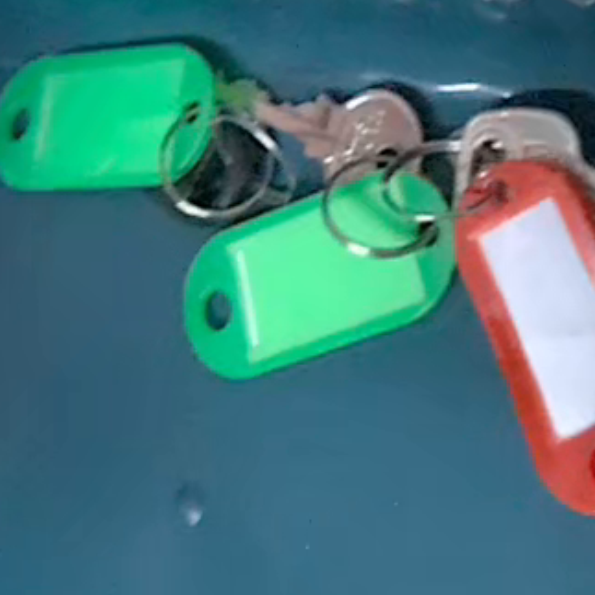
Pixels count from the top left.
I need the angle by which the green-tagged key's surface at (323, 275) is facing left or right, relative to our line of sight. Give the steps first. Normal (right, down, forward): (-0.40, 0.02, -0.92)
Result: 22 degrees left
